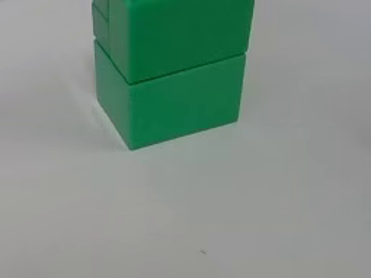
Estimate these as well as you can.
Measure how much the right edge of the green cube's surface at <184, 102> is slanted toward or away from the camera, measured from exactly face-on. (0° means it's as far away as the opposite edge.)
away by 22 degrees

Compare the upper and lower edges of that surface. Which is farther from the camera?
lower

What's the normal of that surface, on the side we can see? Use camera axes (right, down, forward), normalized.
[0.36, 0.35, -0.87]

